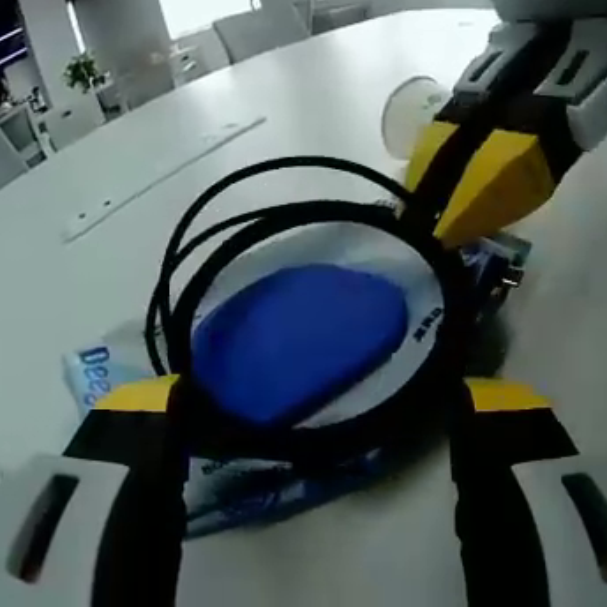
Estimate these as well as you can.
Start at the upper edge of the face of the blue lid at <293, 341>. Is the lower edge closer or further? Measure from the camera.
Closer.
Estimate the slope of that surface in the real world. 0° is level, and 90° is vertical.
4°.
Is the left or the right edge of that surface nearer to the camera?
Right.
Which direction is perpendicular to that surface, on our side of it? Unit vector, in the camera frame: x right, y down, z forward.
x=-0.20, y=-0.63, z=-0.75
